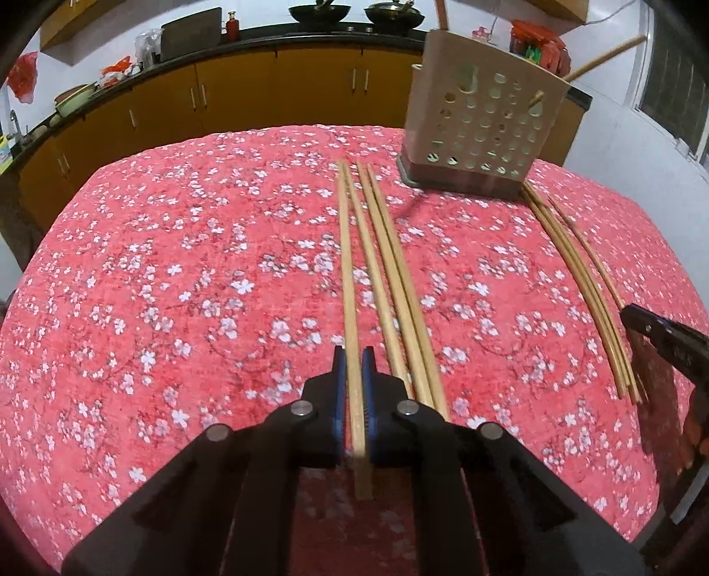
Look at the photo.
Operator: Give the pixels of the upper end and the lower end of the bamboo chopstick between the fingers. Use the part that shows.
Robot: column 340, row 162 and column 363, row 499
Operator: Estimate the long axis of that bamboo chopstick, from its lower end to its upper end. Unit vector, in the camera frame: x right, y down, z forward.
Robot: x=-0.06, y=-0.75, z=0.65
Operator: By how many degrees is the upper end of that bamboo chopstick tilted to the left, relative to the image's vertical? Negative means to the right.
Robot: 4
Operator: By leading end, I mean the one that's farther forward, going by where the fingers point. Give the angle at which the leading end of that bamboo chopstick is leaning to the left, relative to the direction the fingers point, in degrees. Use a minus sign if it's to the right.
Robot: 4
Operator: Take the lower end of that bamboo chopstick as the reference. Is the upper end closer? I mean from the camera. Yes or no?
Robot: no
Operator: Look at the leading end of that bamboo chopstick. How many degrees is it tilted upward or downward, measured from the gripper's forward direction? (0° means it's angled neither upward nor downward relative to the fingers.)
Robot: 34 degrees up
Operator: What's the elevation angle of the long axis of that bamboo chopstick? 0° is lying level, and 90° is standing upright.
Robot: 5 degrees
